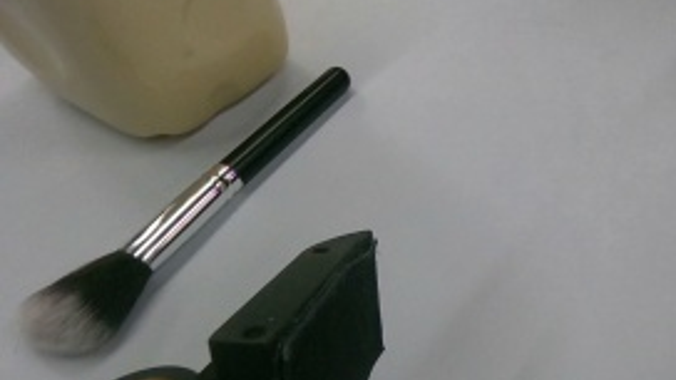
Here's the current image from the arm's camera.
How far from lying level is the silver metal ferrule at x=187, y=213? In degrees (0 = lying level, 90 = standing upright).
2°.

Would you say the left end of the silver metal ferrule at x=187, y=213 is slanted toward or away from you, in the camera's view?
Toward me.

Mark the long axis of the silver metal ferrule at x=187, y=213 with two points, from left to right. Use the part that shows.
x=138, y=258 and x=232, y=169

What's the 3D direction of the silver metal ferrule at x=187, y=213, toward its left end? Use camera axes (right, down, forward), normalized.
x=-0.59, y=0.69, z=-0.43

